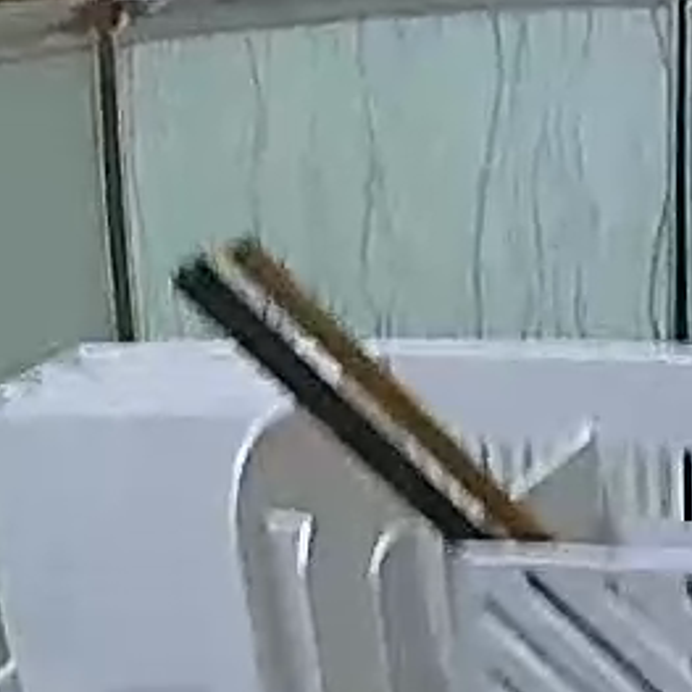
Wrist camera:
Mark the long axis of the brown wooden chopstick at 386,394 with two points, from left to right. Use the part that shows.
231,239 and 542,549
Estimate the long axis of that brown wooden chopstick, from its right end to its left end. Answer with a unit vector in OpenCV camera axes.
(-0.68, -0.67, -0.29)
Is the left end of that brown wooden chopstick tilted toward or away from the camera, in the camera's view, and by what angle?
19° toward
